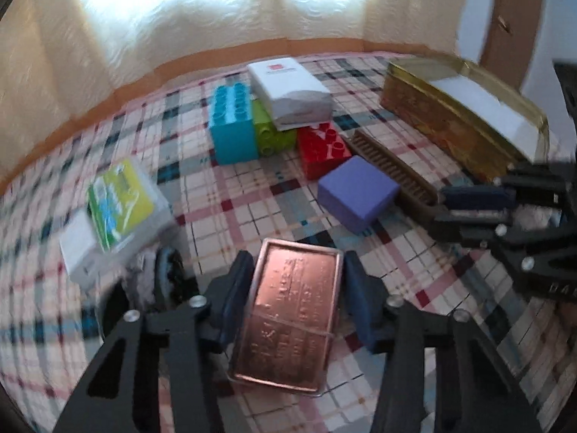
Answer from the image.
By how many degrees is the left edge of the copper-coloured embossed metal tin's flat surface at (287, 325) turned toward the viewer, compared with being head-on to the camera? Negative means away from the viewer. -1
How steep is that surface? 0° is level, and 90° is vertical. 4 degrees
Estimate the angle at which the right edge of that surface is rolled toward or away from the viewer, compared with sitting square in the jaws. 0 degrees
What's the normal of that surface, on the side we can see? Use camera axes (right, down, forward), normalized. [-0.01, -0.48, -0.88]
